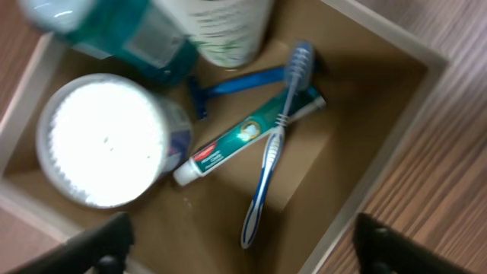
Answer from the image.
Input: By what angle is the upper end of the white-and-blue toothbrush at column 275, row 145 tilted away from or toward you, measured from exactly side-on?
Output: Toward me by 19 degrees
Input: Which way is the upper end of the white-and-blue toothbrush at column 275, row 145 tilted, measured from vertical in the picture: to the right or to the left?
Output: To the right
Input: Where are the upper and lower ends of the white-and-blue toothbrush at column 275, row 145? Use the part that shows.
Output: column 307, row 42 and column 243, row 248
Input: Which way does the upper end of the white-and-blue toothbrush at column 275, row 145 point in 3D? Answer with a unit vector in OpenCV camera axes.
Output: (0.25, -0.93, -0.28)
